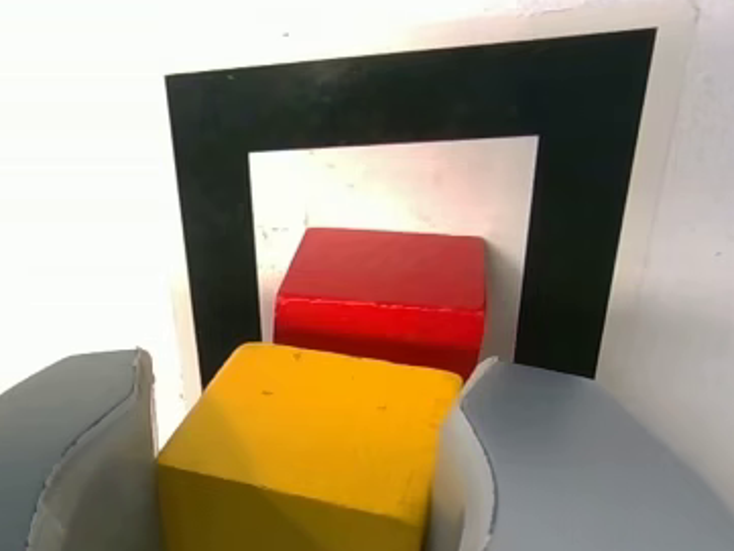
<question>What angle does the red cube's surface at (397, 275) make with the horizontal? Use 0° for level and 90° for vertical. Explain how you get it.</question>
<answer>Normal (right, down, forward): x=0.07, y=-0.93, z=-0.36
Up: x=-0.08, y=0.37, z=-0.92
Result: 89 degrees</answer>
